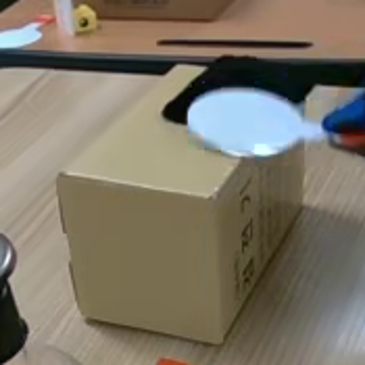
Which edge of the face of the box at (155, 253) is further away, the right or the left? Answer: The left edge
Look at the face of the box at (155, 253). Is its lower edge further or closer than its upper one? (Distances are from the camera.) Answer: Further
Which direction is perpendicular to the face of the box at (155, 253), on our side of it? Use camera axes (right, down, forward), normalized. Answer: (-0.38, 0.45, -0.81)
